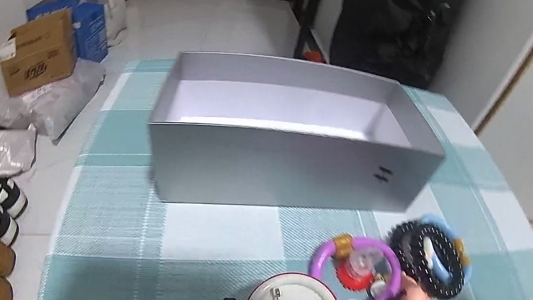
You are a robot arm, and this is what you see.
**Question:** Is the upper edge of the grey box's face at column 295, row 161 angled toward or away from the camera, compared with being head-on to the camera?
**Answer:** toward the camera

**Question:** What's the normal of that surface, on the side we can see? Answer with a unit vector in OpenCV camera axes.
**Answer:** (0.06, 0.66, -0.75)

